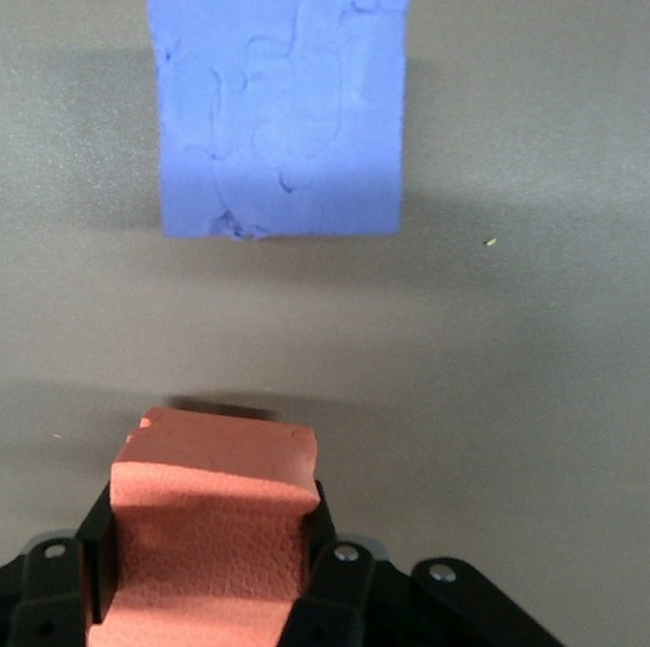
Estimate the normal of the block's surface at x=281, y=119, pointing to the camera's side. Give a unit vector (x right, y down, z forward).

[0.13, 0.23, -0.96]

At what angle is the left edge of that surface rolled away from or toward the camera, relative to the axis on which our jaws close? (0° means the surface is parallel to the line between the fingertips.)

away from the camera by 1°

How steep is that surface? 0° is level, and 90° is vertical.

1°

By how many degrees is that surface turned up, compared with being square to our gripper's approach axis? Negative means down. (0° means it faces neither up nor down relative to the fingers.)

-9

